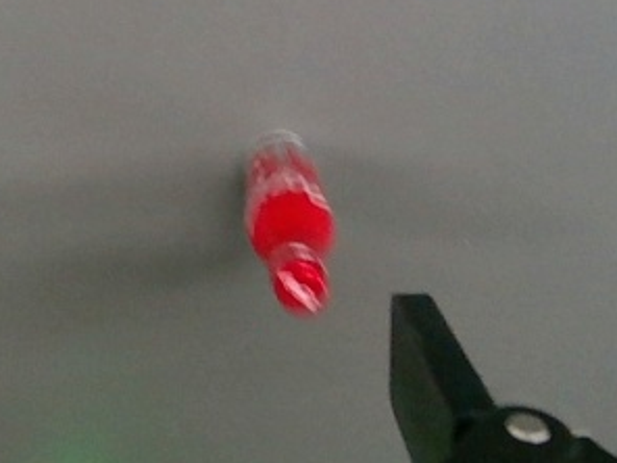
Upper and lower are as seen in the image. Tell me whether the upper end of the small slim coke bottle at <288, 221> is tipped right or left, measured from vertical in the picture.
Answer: left
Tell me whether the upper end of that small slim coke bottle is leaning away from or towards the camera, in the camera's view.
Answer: away from the camera
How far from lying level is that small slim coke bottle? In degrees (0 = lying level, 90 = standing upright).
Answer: 83 deg
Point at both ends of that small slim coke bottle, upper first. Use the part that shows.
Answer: <274, 132> and <303, 315>
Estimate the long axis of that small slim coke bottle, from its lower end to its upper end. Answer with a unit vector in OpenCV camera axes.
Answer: (-0.10, -0.51, 0.85)
